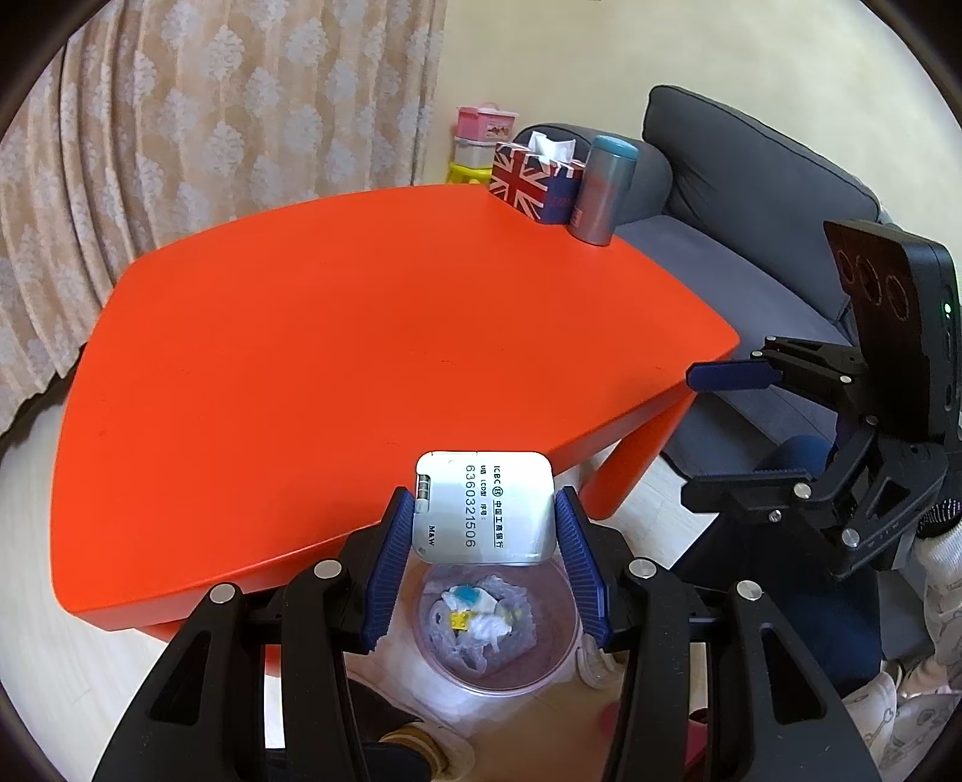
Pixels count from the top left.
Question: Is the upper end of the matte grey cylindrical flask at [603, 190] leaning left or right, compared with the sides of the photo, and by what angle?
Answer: 18 degrees right

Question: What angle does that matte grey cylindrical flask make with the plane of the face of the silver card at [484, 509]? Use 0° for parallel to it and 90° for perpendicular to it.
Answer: 77 degrees

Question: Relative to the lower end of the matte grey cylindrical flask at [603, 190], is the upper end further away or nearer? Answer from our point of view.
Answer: nearer

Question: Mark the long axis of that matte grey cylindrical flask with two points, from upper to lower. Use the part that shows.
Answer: [620, 138] and [586, 242]

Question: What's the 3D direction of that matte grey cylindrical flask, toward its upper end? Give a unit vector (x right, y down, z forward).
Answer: x=0.15, y=-0.67, z=-0.73

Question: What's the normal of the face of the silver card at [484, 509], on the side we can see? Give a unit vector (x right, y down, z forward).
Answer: x=0.05, y=-0.52, z=-0.85

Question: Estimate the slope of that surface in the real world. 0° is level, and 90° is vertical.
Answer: 13 degrees

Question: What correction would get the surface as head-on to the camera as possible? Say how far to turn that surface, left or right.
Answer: turn it 4 degrees left

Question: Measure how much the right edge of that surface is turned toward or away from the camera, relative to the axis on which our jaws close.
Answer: 3 degrees away

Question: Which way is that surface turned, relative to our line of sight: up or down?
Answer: up

